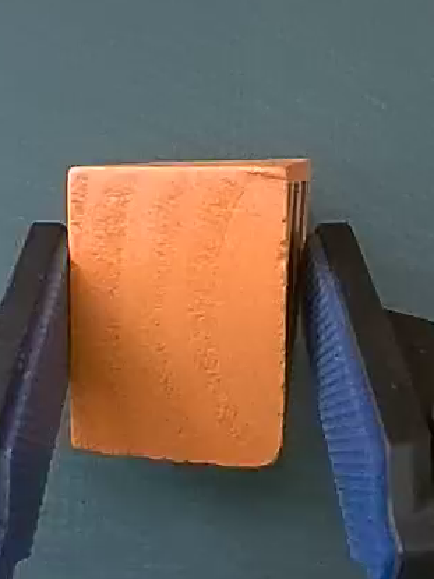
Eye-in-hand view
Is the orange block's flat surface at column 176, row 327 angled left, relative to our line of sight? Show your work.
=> Normal (right, down, forward): x=-0.22, y=0.27, z=-0.94
Result: yes
